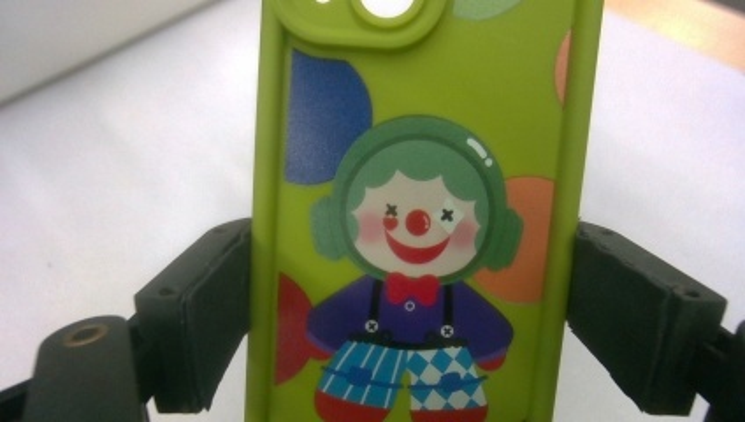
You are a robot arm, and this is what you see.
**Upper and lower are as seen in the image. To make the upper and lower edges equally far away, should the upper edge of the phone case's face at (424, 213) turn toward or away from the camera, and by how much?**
Turn it away from the camera by 7°.

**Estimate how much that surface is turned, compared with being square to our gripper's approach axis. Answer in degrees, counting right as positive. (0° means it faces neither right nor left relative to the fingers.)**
-2

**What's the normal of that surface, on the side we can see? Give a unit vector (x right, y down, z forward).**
(-0.02, 0.11, -0.99)

